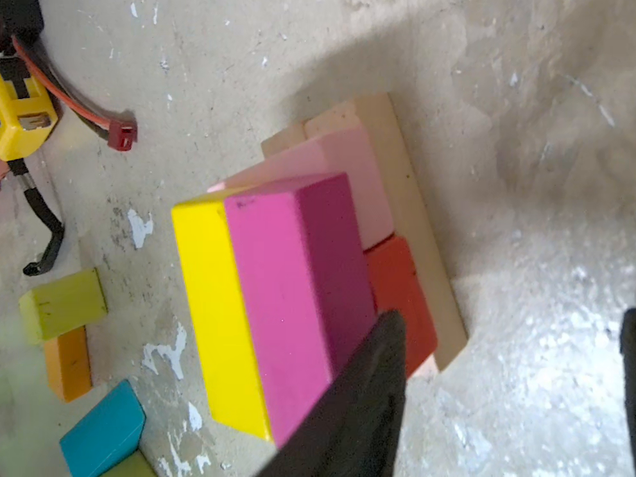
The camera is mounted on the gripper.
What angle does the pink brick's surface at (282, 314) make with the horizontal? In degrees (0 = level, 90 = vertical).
1°
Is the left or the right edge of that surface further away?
left
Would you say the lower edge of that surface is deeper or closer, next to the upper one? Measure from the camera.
deeper
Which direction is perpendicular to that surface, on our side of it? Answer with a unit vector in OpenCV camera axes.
[-0.77, 0.32, -0.56]
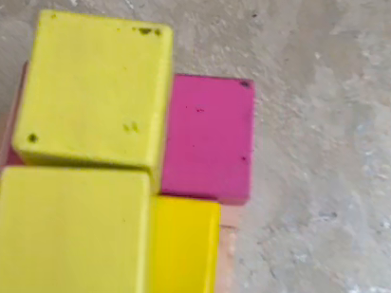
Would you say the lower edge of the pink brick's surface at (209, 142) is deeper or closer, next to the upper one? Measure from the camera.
closer
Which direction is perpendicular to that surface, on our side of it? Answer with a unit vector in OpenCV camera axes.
[0.05, -0.24, -0.97]
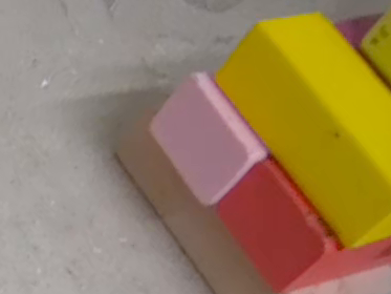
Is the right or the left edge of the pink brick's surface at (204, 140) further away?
left
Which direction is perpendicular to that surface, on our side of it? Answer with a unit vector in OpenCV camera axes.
[-0.54, -0.01, -0.84]
